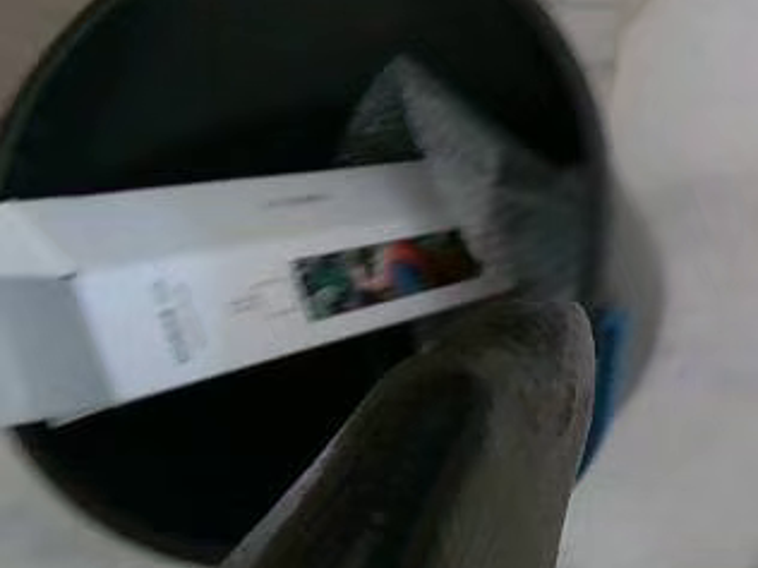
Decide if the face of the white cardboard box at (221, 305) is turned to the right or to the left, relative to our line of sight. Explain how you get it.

Normal (right, down, forward): [0.57, -0.21, -0.80]
Result: Right.

